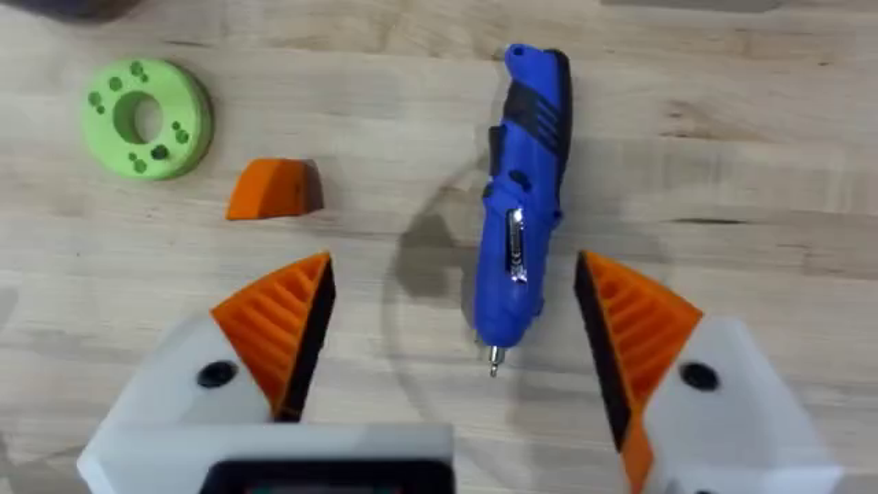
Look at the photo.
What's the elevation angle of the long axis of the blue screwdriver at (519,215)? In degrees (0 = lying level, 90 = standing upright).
4 deg
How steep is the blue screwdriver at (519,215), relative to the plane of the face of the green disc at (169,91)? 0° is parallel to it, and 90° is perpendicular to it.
3 deg
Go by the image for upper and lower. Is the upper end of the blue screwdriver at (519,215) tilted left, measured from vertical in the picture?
no
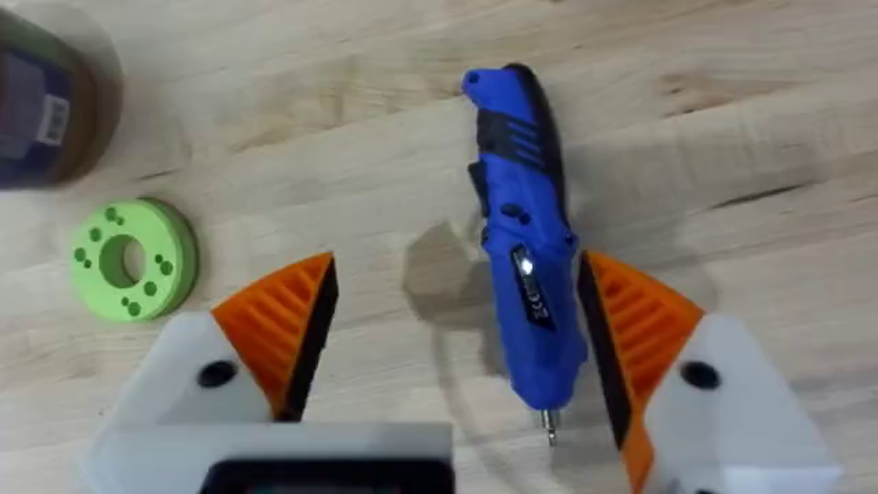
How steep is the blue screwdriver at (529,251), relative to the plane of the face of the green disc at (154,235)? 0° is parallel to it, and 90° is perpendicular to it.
3 deg
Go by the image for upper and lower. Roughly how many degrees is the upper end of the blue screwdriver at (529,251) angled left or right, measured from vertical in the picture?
7 deg left
